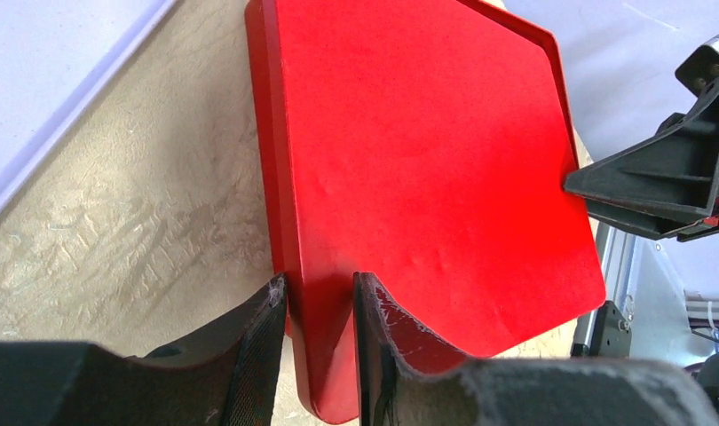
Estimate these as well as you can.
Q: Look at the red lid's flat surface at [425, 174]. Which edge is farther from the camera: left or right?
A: Right
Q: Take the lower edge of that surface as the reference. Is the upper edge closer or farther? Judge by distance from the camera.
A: Farther
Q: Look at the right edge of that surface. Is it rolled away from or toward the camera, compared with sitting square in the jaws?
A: Away
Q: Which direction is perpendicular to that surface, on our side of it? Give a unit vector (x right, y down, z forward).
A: x=0.60, y=-0.16, z=-0.78
